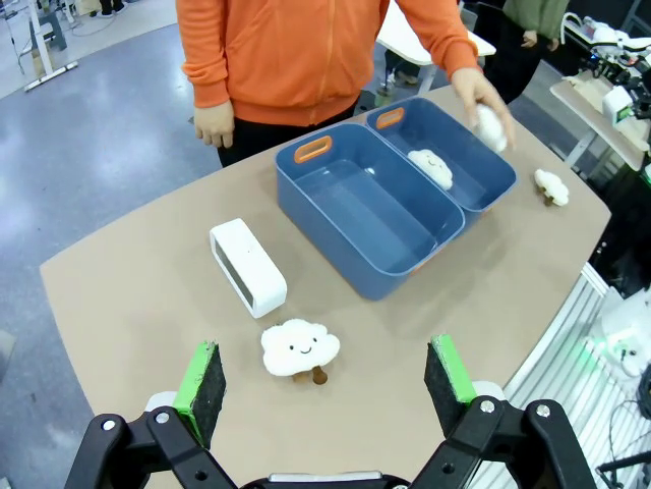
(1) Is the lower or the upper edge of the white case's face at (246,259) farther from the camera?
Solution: Upper.
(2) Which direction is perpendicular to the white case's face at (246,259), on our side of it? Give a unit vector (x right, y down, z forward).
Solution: (0.16, -0.56, -0.82)
